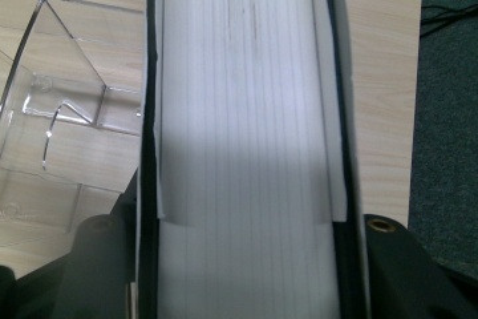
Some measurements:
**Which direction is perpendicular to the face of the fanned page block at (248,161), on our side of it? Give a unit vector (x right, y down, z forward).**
x=0.13, y=-0.11, z=-0.99

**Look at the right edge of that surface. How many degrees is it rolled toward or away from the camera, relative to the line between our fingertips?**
toward by 2°

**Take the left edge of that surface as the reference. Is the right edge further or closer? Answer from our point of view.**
further

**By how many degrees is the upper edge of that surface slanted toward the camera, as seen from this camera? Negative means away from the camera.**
-6

